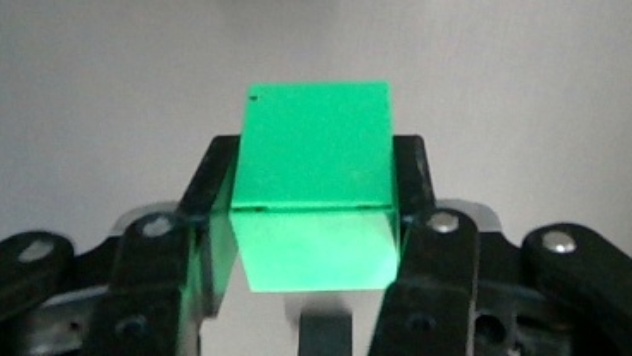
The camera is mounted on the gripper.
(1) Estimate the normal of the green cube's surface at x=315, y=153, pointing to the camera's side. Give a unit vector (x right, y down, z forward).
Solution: (-0.08, -0.59, -0.81)
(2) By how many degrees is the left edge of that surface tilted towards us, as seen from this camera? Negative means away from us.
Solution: -6
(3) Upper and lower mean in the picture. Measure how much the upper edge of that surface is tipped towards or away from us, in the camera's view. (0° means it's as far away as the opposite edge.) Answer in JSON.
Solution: {"direction": "away", "degrees": 38}
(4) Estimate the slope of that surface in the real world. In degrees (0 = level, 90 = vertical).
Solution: 85°
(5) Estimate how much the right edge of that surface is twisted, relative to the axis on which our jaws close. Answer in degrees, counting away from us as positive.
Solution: -1
